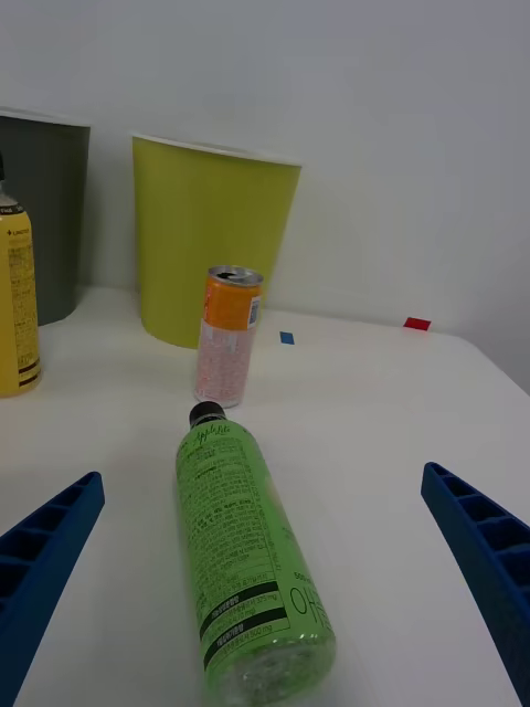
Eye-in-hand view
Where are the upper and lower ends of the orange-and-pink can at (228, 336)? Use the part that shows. (238, 267) and (217, 406)
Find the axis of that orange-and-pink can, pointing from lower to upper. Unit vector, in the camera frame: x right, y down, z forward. (0.17, -0.87, -0.45)
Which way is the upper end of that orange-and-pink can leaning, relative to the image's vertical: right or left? right
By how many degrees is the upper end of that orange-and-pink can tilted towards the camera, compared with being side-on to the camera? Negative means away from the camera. 26
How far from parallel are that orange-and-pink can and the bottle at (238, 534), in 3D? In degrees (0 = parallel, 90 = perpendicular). 89°
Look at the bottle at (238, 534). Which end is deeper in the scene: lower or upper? upper
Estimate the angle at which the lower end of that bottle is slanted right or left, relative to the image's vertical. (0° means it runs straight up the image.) right by 14°
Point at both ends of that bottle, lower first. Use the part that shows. (278, 701) and (206, 401)
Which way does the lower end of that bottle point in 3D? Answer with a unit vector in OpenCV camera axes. (0.25, 0.50, -0.83)
